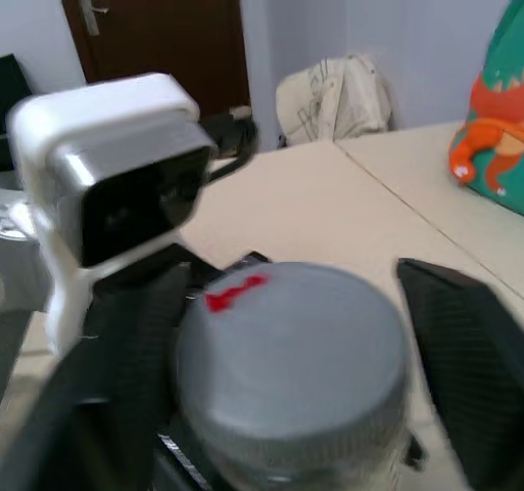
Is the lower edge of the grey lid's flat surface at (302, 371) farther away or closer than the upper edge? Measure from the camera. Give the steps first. Normal (right, down, forward): x=-0.09, y=-0.75, z=-0.65
Result: Closer.
